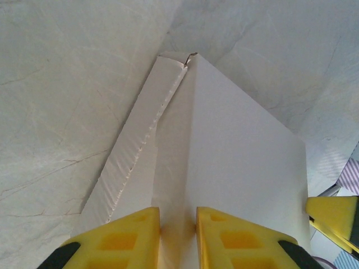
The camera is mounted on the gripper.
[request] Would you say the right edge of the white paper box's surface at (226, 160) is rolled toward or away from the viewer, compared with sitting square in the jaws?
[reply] Away from the viewer
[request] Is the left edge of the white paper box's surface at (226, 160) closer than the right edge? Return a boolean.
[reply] True
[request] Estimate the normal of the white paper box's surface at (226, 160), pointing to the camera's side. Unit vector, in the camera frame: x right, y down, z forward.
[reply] [0.71, -0.08, -0.70]
